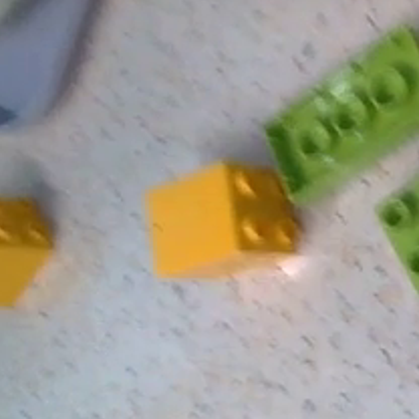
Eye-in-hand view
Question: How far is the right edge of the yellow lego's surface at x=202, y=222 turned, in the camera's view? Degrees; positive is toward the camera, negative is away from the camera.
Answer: 43

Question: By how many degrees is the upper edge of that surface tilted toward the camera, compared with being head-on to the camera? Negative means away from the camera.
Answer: -5

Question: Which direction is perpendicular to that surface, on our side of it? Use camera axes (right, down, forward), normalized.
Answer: (-0.67, -0.07, -0.73)

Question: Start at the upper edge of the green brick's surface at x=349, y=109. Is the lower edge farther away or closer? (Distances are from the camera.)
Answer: closer

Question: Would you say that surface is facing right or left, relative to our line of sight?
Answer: left

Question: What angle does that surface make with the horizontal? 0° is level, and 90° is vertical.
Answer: 1°

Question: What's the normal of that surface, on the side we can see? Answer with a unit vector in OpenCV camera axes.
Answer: (-0.68, -0.08, -0.73)

